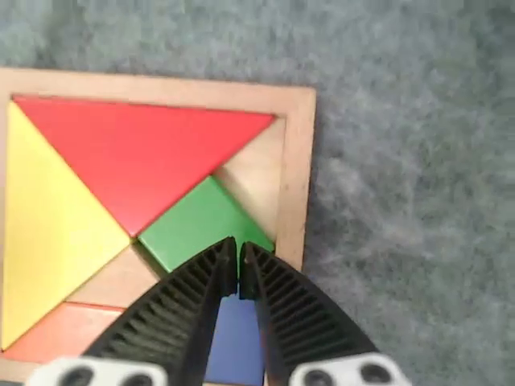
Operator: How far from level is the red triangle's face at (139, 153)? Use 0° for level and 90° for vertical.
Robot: 2 degrees
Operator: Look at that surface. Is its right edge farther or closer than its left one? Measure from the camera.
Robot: Closer
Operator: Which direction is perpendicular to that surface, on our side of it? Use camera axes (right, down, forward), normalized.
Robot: (-0.07, 0.06, -1.00)
